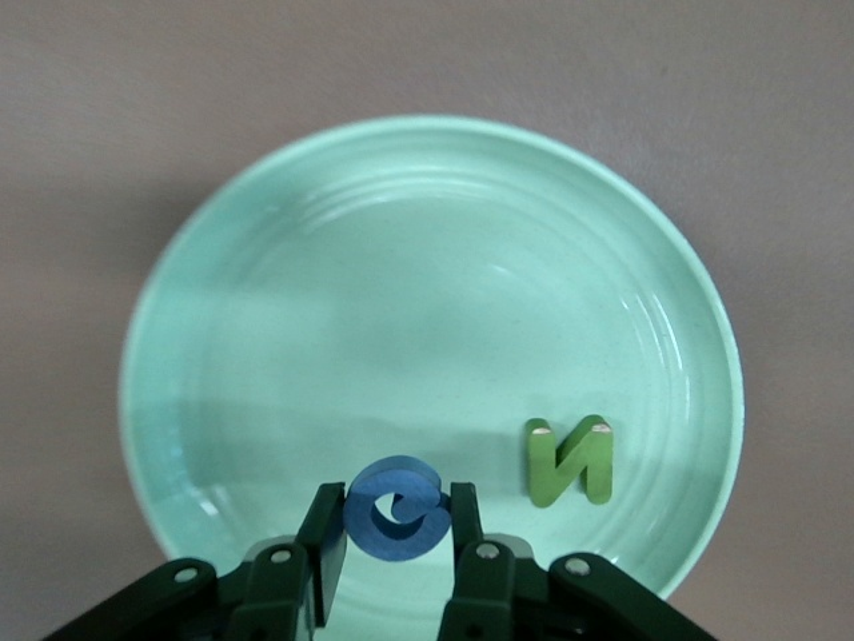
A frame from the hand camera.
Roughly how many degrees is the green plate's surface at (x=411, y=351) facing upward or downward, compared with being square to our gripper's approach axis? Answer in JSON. {"direction": "down", "degrees": 7}
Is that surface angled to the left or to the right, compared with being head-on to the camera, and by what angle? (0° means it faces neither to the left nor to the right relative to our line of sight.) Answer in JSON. {"direction": "left", "degrees": 4}
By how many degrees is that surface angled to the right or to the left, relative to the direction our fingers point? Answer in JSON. {"direction": "left", "degrees": 3}
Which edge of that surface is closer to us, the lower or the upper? The upper edge
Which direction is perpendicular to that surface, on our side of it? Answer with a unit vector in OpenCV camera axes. (-0.04, 0.23, -0.97)
